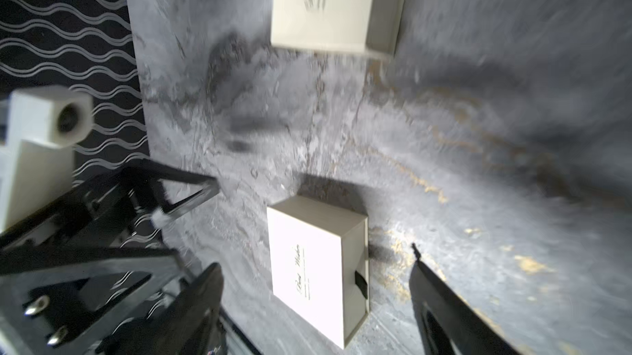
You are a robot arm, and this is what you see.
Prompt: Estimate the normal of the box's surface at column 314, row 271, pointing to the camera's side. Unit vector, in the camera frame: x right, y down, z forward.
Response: (-0.66, 0.21, -0.72)

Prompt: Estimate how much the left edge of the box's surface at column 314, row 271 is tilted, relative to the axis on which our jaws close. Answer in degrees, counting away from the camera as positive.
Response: 41

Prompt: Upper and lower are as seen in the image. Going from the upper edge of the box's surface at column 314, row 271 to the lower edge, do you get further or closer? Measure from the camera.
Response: Further.

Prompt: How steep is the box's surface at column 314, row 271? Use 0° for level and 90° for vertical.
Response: 1°.

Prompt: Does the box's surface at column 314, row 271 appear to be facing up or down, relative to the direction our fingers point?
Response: Up.

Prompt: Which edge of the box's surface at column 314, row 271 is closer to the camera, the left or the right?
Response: The right edge.

